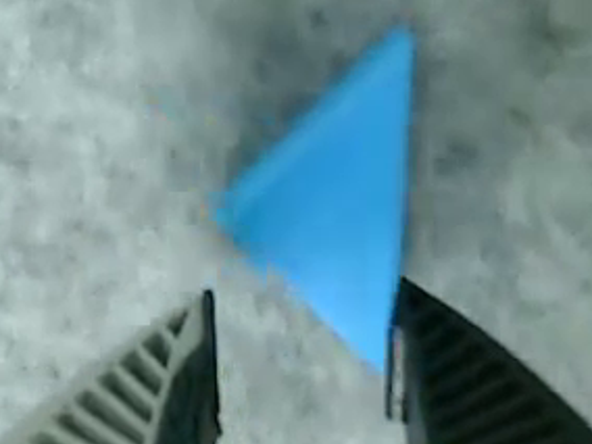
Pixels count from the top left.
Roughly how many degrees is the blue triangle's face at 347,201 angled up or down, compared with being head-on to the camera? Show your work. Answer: Normal (right, down, forward): [-0.02, 0.38, -0.93]
Result: 21° down.
